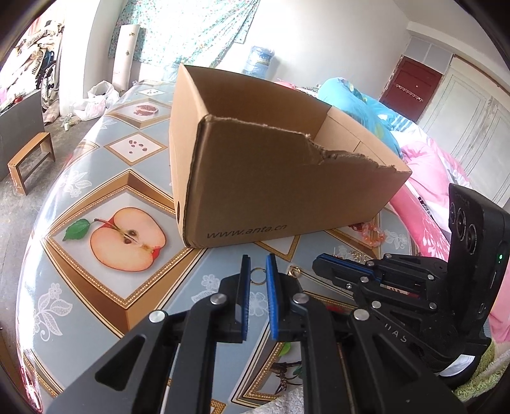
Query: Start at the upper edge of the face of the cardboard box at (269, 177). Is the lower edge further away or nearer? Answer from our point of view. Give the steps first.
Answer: Normal (right, down, forward): [0.34, 0.75, -0.57]
Result: further away
